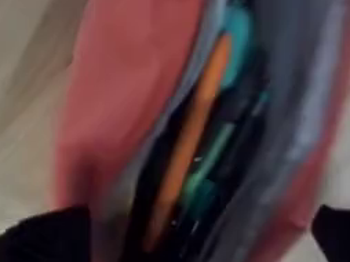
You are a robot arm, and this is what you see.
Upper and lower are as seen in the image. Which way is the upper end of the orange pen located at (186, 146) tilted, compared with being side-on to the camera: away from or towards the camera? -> Towards the camera
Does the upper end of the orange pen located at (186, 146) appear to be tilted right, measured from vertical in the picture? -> Yes
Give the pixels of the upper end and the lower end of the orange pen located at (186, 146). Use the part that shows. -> (227, 34) and (147, 251)
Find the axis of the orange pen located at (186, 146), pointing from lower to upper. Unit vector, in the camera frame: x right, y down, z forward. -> [0.31, -0.92, -0.25]
